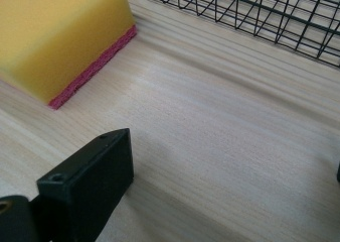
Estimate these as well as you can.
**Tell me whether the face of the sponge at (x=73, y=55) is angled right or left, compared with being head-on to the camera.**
right

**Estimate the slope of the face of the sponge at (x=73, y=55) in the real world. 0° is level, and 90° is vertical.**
87°

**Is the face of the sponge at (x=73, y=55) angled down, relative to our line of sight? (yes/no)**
yes

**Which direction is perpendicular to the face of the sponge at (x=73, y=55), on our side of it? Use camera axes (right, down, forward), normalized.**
(0.79, 0.43, -0.45)

